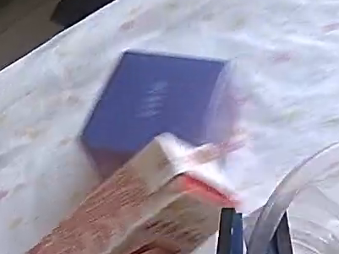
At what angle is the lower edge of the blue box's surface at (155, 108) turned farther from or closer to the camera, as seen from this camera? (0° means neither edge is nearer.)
Closer by 38°

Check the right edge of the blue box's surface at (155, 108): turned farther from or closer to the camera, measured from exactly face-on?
Closer

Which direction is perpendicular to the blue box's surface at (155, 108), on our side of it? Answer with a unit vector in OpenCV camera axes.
x=-0.22, y=-0.57, z=-0.79

